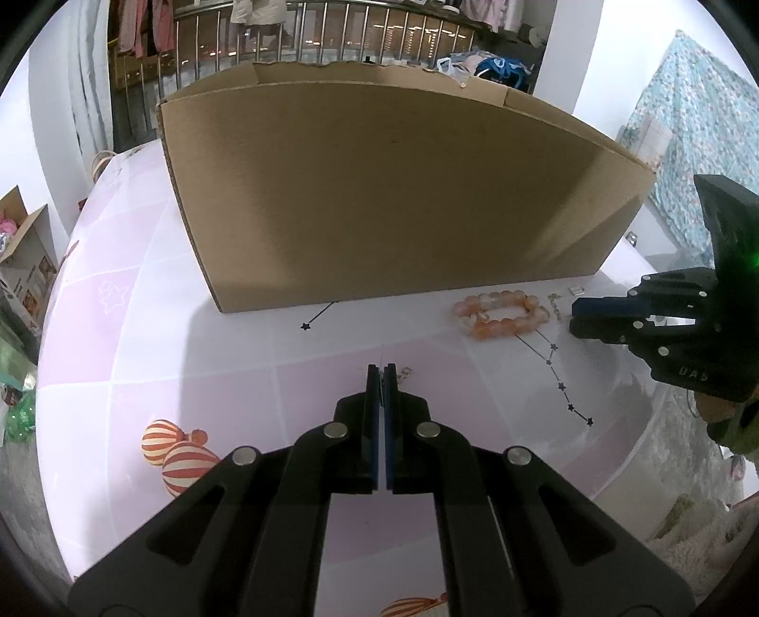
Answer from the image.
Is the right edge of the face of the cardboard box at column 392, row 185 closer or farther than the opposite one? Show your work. Normal (right, down, forward): [0.22, 0.80, -0.56]
Result: farther
